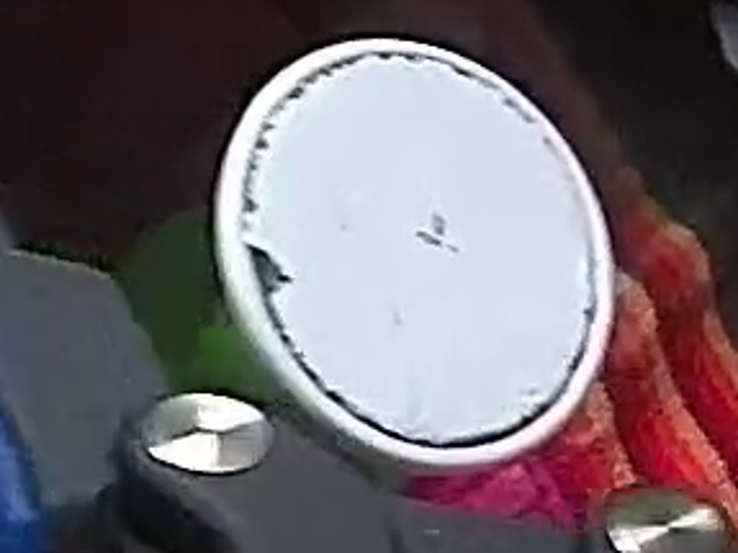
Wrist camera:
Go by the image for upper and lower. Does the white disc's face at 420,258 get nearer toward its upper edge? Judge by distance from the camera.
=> no
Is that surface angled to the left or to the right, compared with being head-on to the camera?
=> to the right
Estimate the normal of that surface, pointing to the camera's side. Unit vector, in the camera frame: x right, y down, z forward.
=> (0.48, -0.36, -0.80)
